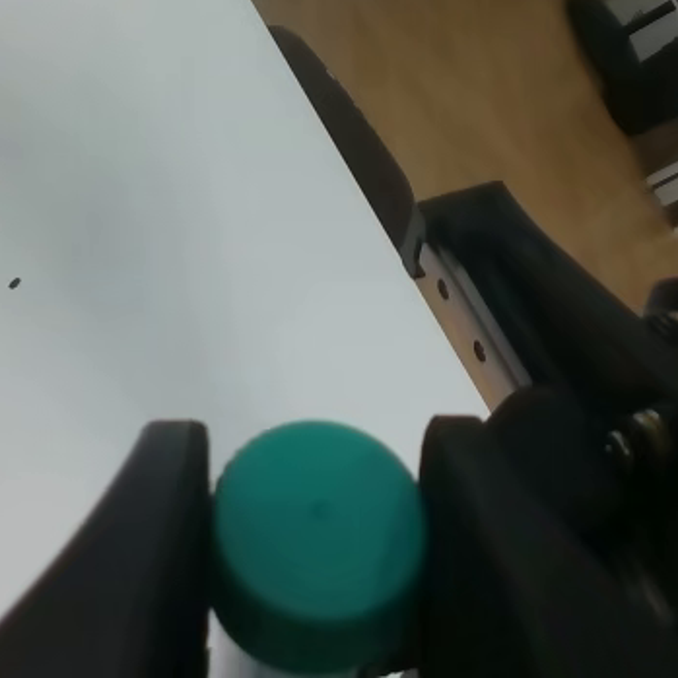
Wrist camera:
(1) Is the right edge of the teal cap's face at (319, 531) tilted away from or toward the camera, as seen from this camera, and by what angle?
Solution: away by 7°
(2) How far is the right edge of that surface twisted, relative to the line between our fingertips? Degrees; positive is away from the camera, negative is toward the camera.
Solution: 5
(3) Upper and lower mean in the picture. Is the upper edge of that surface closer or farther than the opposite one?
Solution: farther
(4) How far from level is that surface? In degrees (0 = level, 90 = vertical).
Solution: 42°
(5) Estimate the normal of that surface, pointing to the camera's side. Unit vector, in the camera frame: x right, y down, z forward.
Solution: [0.12, -0.61, -0.79]
